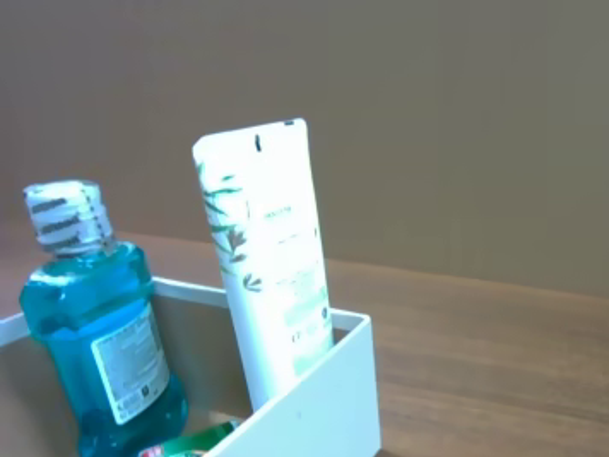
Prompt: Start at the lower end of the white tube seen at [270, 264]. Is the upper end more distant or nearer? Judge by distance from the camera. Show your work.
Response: Ends: upper [248, 118]; lower [293, 402]
Axis, lower to upper (right, down, forward): x=-0.10, y=-0.97, z=-0.22
Result: nearer

